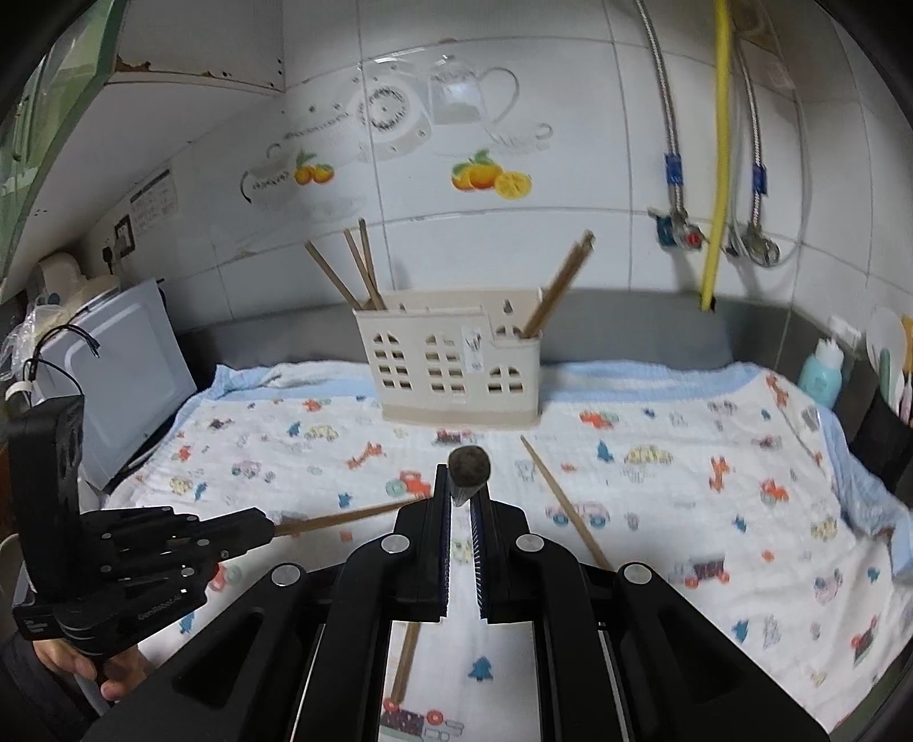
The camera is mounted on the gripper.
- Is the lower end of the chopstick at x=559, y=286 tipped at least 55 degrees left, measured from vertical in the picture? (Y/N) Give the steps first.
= Ends: lower x=524, y=339; upper x=593, y=233
Result: N
